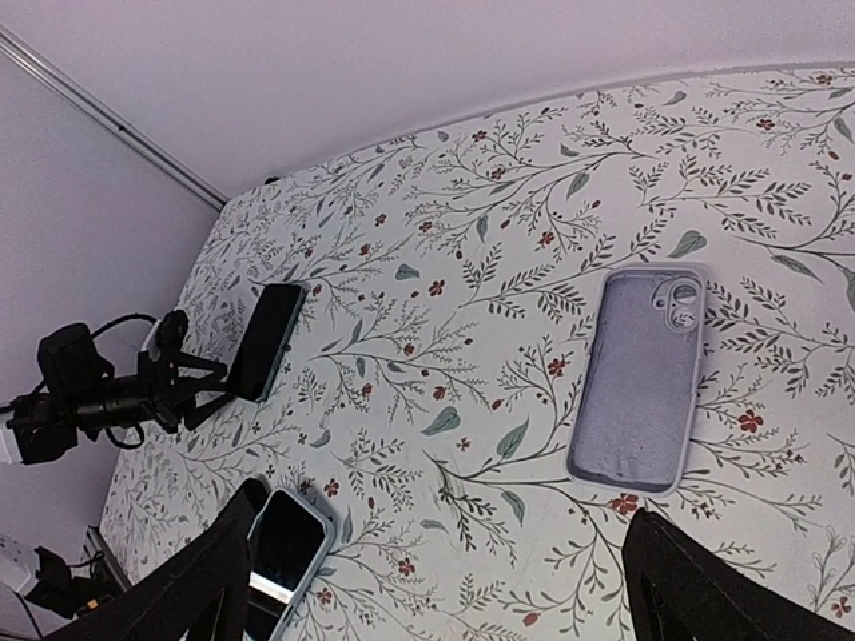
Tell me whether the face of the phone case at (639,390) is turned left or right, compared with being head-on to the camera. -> left
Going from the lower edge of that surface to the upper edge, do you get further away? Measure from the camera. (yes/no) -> yes
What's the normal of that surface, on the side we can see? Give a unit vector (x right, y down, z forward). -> (-0.54, -0.43, -0.73)
